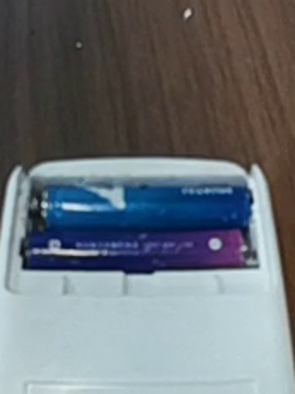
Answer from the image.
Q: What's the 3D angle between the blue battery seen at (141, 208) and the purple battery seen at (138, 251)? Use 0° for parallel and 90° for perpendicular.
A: 1 degree
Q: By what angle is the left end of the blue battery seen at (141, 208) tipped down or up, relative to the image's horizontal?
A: 0 degrees
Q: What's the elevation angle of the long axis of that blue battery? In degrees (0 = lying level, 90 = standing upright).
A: 32 degrees
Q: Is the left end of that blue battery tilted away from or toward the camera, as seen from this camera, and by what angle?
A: 0 degrees
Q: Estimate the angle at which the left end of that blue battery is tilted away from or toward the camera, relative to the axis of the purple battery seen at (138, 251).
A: away by 1 degree
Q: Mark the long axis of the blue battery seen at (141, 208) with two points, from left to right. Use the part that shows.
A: (31, 208) and (251, 206)
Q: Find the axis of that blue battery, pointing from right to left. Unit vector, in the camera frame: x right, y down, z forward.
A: (-1.00, 0.01, -0.01)
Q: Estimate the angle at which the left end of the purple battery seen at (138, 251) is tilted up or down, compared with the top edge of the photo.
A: 0 degrees
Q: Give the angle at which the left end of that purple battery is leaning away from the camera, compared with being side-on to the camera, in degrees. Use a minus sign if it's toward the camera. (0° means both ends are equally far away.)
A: -1
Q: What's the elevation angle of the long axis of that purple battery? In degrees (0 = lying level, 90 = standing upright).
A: 33 degrees
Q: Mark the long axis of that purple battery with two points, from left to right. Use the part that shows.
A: (24, 250) and (252, 249)
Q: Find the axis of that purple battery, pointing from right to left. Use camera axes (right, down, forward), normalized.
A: (-1.00, 0.01, -0.03)
